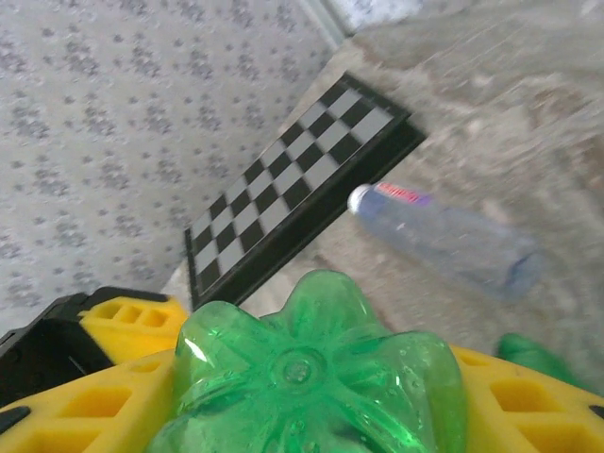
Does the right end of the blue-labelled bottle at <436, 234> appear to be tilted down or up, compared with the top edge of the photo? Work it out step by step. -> Ends: right <536, 281>; left <350, 194>
Result: down
